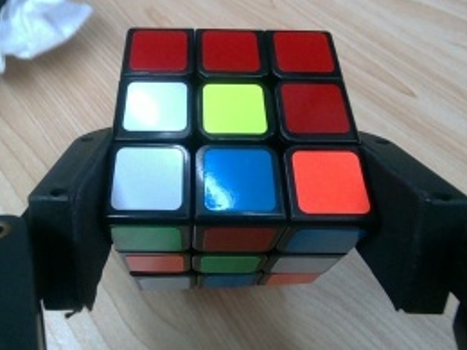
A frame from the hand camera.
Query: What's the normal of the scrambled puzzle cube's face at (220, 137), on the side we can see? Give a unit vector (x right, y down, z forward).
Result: x=0.12, y=-0.44, z=-0.89
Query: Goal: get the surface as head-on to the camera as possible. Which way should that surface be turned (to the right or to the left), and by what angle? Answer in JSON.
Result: {"turn": "left", "degrees": 6}
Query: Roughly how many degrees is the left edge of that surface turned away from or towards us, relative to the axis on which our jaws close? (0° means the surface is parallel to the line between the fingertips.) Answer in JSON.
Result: {"direction": "towards", "degrees": 1}
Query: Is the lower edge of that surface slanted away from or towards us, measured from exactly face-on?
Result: towards
